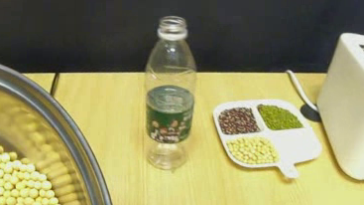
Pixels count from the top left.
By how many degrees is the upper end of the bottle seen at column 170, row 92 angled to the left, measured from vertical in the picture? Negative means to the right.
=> -2
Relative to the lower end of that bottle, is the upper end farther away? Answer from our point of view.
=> no
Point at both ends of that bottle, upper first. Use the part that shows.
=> column 172, row 16 and column 166, row 169
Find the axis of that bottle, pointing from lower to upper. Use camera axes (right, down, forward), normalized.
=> x=0.05, y=-0.88, z=-0.47
